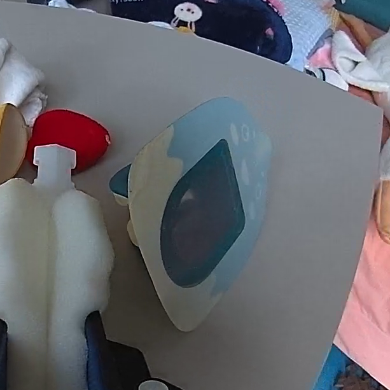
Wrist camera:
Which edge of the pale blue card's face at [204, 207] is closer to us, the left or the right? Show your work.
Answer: Normal (right, down, forward): (0.81, 0.07, -0.58)
Result: the left edge
